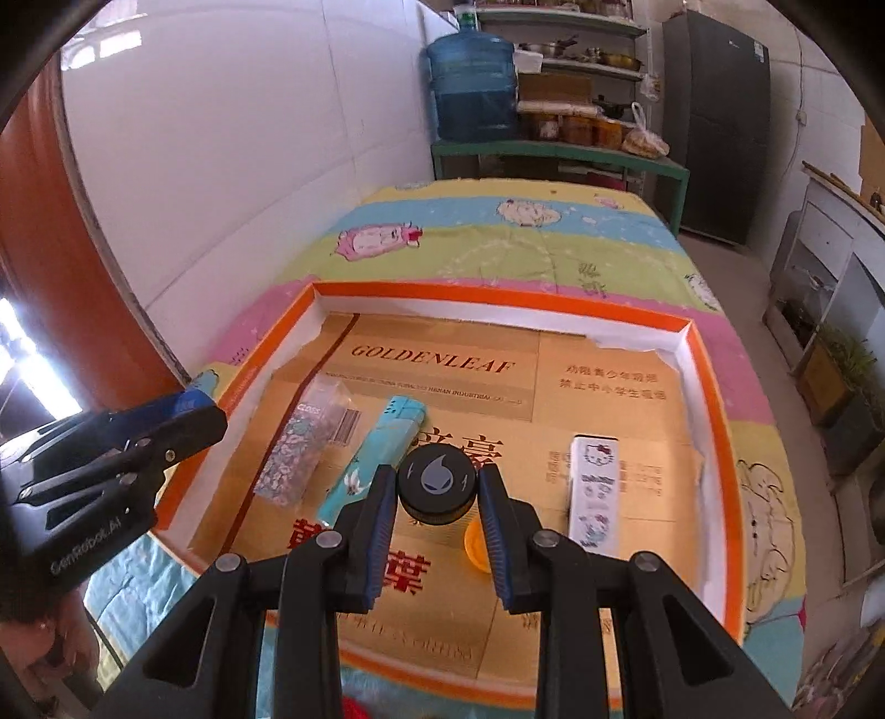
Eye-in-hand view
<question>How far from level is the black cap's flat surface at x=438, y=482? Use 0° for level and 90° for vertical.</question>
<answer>3 degrees.</answer>
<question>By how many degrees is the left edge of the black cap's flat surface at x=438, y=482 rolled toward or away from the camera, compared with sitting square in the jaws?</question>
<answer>3 degrees away from the camera.</answer>
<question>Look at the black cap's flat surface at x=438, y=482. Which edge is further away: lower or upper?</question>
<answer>The upper edge.</answer>
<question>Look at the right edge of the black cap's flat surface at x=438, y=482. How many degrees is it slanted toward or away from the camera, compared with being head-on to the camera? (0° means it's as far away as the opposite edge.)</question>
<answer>4 degrees toward the camera.</answer>
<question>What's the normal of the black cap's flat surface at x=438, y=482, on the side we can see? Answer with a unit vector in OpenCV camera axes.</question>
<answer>[-0.05, -0.69, -0.73]</answer>
